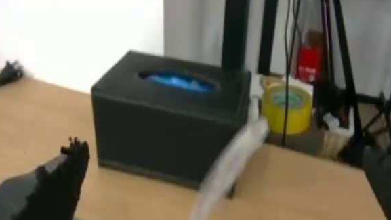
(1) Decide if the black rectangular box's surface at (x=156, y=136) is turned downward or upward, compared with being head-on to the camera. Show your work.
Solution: Normal (right, down, forward): (-0.26, 0.45, -0.85)
Result: Down.
